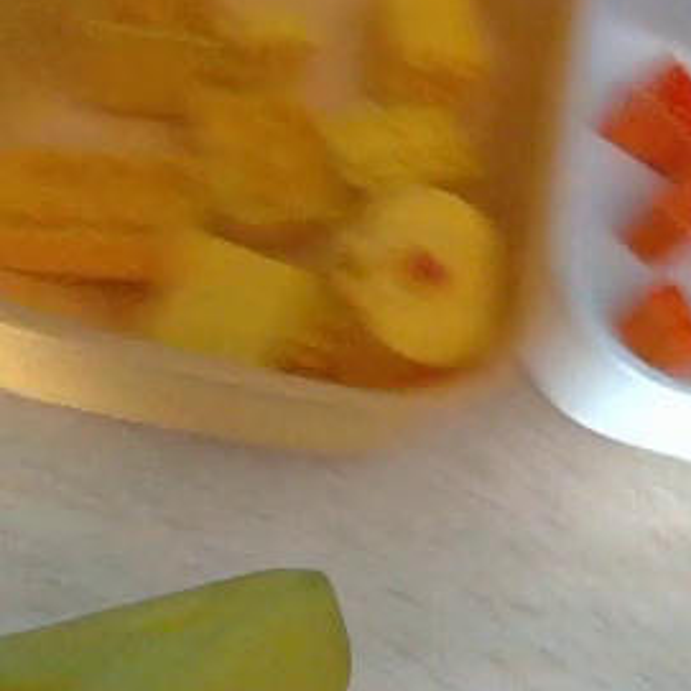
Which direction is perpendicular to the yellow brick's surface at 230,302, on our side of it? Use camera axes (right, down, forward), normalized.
[0.22, -0.45, -0.86]
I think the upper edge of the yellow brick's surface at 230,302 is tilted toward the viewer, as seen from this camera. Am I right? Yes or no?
No
